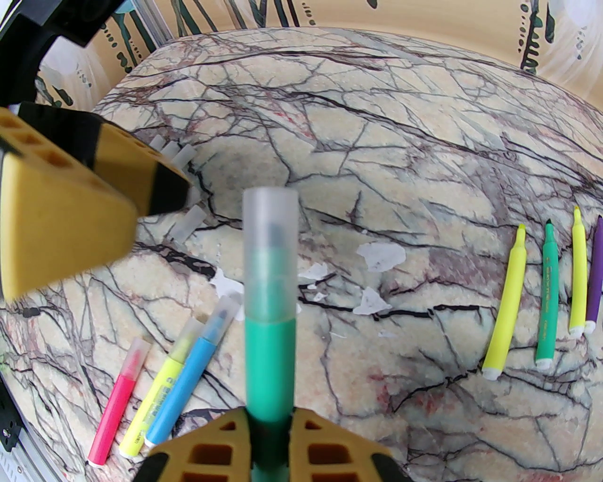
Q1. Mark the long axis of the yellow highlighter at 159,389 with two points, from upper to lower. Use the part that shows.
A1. 197,319 and 124,457

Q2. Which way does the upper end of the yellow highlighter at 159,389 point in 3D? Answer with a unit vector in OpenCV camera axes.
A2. [0.42, -0.83, 0.38]

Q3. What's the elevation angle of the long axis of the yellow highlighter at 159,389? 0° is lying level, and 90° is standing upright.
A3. 1°

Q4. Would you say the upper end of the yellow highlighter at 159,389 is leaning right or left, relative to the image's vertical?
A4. Right

